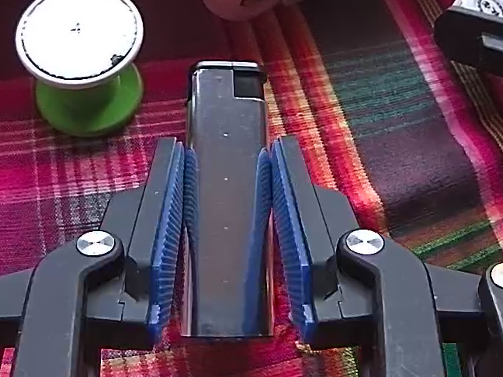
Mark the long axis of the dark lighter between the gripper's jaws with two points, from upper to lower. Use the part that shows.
x=221, y=60 and x=231, y=338
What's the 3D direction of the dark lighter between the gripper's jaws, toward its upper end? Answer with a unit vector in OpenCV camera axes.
x=-0.06, y=-0.94, z=0.33
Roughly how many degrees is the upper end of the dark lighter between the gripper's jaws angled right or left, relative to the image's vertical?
Left by 2°
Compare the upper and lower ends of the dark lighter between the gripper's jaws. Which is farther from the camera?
Upper
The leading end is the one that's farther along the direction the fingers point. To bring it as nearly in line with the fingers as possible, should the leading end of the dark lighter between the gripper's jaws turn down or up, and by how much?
Turn it down by 36°
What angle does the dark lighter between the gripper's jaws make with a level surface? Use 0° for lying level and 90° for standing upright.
1°
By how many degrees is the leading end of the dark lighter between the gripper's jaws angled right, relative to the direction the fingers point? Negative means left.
-2
